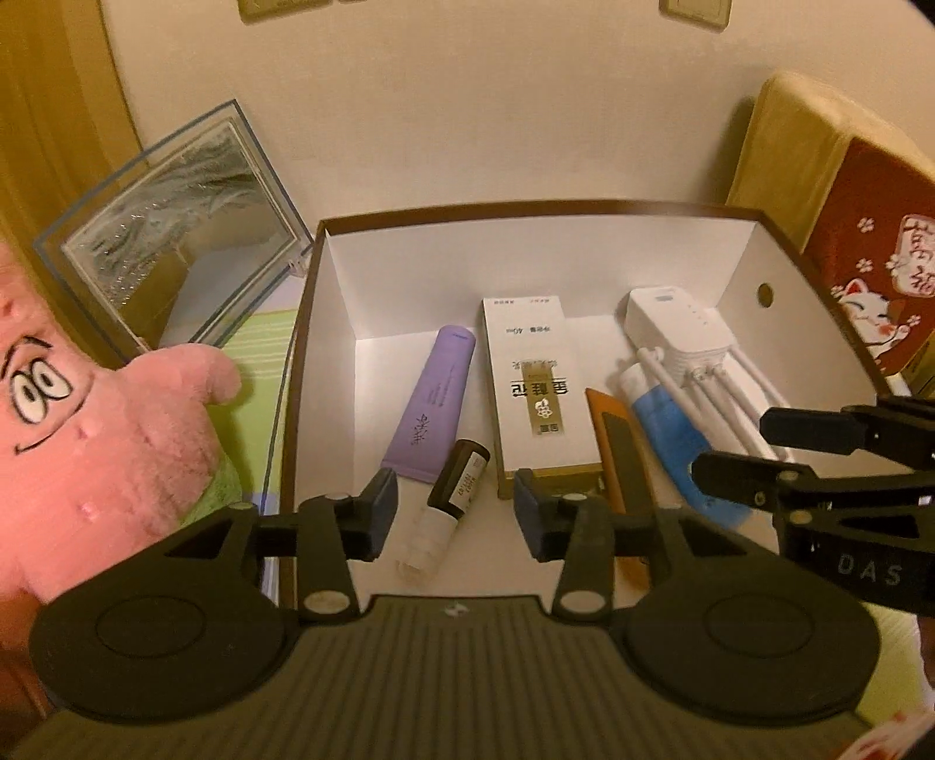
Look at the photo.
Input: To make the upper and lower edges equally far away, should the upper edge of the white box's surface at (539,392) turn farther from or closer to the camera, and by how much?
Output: turn it closer to the camera by 33 degrees
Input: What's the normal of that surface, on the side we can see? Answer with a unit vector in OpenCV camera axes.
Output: (0.00, -0.56, -0.83)
